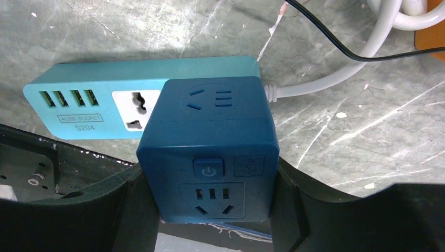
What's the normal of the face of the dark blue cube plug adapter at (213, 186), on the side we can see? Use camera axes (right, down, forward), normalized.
x=0.00, y=0.58, z=-0.81

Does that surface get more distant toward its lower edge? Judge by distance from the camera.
Yes

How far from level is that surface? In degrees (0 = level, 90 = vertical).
3 deg

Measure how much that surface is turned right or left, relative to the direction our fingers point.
Right by 1 deg

